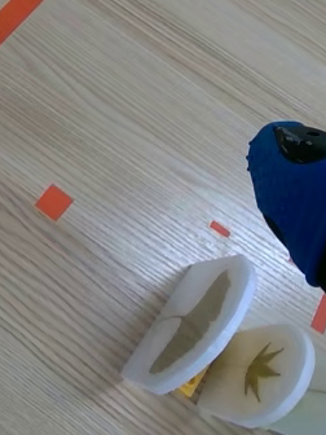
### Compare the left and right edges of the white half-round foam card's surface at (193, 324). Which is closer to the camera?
The right edge

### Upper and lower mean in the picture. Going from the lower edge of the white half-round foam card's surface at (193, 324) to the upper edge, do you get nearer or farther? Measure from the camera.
Farther

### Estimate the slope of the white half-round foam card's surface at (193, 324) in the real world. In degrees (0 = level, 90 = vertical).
86°

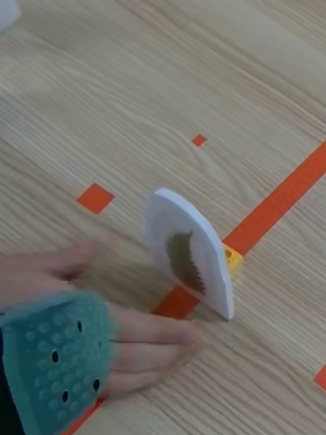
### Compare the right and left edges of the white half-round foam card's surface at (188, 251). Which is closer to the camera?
The right edge

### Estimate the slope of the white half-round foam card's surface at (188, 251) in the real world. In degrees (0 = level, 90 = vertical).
85°

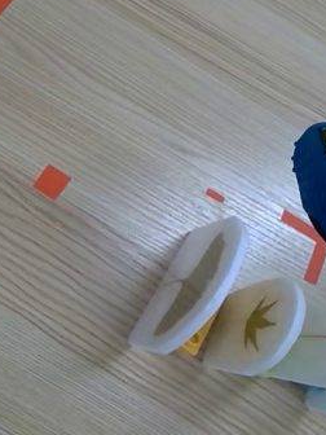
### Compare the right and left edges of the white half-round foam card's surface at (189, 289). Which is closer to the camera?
The right edge

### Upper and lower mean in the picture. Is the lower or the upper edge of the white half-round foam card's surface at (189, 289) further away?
The upper edge

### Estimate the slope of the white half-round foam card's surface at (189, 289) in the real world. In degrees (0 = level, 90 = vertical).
86°

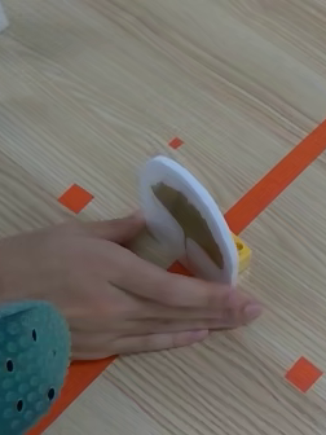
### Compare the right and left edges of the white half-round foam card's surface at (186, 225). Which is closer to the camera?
The right edge

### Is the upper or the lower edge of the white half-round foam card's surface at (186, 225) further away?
The lower edge

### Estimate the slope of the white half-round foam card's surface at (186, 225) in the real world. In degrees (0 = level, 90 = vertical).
84°

